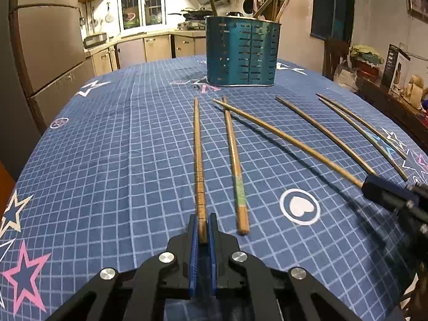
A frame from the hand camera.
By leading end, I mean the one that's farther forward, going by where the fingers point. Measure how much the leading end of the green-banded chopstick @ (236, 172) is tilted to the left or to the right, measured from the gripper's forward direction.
2° right

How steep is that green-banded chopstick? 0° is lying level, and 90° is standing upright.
0°

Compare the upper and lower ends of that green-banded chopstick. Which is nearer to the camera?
lower

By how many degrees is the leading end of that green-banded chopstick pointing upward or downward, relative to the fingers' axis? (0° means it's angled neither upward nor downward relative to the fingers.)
30° up

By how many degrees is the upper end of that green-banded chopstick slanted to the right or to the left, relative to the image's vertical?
8° left

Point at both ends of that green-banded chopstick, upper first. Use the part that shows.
(226, 109) and (244, 235)

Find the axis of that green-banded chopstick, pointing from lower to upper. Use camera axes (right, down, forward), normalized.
(-0.02, -0.66, 0.75)

